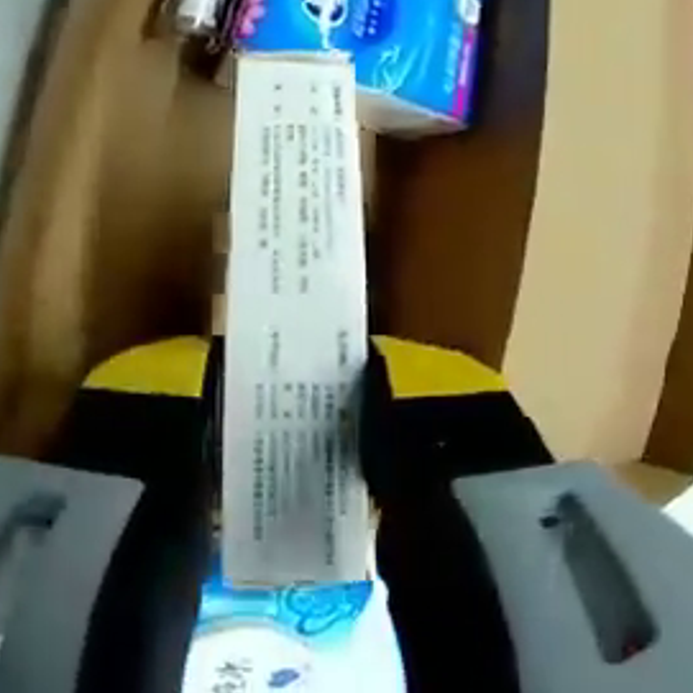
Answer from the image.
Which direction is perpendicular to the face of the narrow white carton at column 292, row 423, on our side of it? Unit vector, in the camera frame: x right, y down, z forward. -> (0.19, -0.17, -0.97)
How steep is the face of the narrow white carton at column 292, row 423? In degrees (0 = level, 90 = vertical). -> 28 deg
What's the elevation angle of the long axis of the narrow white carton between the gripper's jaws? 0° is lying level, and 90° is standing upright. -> 22 deg
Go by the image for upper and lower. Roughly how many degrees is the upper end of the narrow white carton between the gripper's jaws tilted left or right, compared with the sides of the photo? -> 1 deg right
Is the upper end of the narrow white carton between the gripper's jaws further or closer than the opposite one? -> further
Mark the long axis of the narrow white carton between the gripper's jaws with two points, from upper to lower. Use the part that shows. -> column 297, row 57 and column 290, row 586
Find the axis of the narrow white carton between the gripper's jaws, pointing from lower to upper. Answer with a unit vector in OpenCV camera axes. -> (-0.02, -0.99, 0.13)
